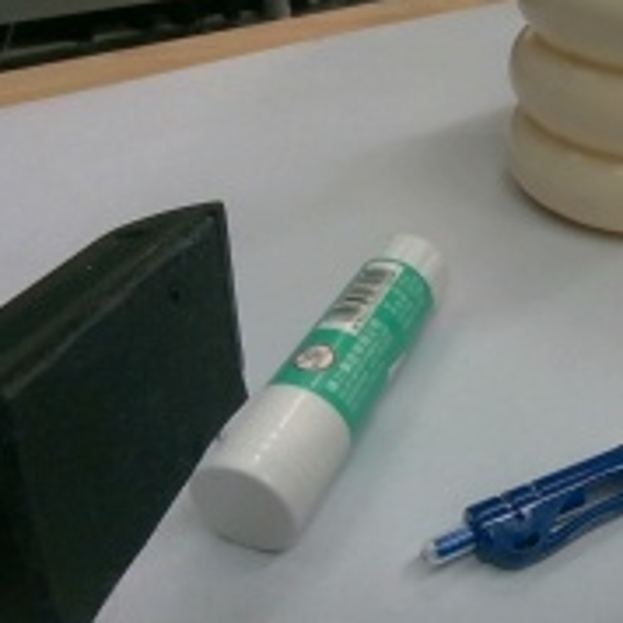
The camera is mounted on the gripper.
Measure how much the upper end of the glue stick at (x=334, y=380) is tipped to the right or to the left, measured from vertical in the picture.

right by 33 deg

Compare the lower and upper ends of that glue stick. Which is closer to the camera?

lower

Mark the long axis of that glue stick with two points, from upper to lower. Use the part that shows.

(x=425, y=241) and (x=229, y=540)

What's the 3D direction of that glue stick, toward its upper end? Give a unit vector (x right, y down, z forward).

[0.45, -0.60, 0.66]

